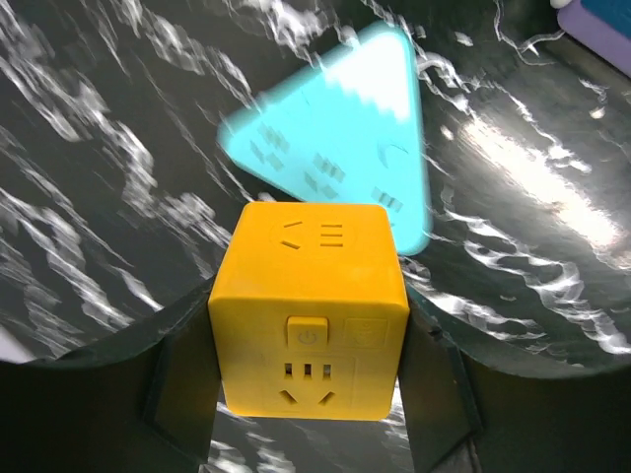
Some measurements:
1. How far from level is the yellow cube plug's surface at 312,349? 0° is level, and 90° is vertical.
21°
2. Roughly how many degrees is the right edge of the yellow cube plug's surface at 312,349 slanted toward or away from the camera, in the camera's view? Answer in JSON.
{"direction": "toward", "degrees": 4}
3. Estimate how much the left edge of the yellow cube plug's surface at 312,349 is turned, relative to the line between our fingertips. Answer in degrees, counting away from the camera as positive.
2
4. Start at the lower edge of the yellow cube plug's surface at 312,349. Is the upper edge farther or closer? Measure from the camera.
Closer
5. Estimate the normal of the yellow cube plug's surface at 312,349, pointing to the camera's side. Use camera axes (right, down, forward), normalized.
(-0.04, 0.48, -0.88)
